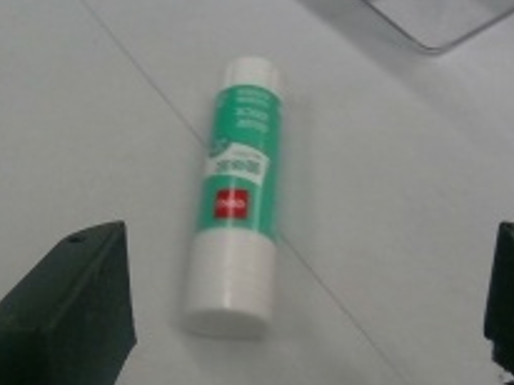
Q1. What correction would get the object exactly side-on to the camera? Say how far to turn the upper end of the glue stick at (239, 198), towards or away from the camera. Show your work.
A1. Ends: upper (253, 57); lower (225, 335)
Axis, lower to upper (right, down, forward): x=0.07, y=-0.84, z=0.53
Result: turn it towards the camera by 34°

